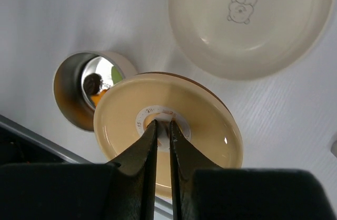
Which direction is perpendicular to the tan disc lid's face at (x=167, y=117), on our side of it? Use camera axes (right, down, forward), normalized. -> x=-0.19, y=0.49, z=-0.85
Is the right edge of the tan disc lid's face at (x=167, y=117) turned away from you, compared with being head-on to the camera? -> no
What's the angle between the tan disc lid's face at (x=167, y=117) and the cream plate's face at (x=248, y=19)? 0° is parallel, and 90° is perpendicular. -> 13°
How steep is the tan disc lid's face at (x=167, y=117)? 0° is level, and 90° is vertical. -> 12°
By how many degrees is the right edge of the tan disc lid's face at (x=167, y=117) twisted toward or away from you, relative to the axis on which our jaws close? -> toward by 11°
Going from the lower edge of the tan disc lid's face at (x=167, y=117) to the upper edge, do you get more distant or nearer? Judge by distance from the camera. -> nearer
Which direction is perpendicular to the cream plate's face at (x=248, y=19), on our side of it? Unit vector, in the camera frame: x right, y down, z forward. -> x=-0.20, y=0.28, z=-0.94
